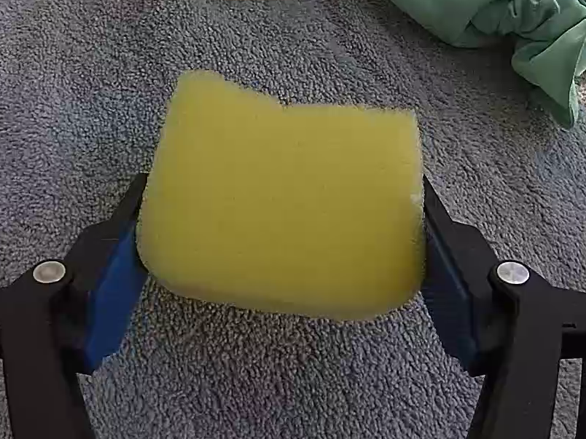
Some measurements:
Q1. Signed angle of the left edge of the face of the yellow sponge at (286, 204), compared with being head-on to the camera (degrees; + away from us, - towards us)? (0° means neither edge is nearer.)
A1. -6

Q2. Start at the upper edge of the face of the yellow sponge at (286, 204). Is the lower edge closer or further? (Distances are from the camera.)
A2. closer

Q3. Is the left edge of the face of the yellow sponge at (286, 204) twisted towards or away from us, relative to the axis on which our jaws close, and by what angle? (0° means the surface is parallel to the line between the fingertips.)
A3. 4° towards

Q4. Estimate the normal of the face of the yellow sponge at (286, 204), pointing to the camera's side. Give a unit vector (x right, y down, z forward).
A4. [0.12, -0.30, -0.95]

